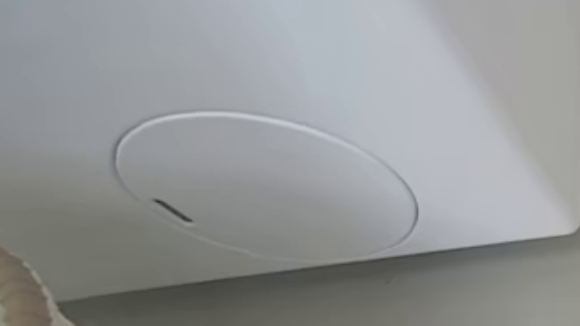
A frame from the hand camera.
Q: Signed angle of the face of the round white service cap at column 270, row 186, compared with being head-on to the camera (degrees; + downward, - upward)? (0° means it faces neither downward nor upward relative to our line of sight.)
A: 61
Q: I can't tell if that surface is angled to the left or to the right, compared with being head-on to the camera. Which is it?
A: left
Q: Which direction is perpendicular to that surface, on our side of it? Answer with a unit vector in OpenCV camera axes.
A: (-0.18, 0.84, -0.51)
